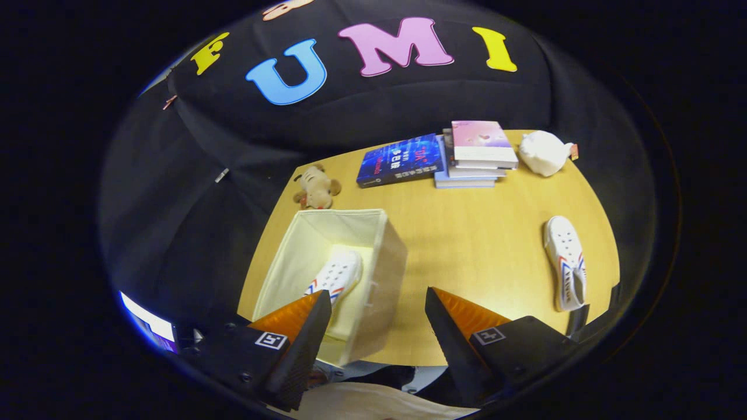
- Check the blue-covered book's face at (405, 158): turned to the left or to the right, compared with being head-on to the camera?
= Left.
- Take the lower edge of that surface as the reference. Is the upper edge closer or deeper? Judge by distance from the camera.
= Deeper.
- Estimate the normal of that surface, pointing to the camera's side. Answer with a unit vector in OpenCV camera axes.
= x=-0.46, y=-0.57, z=-0.68
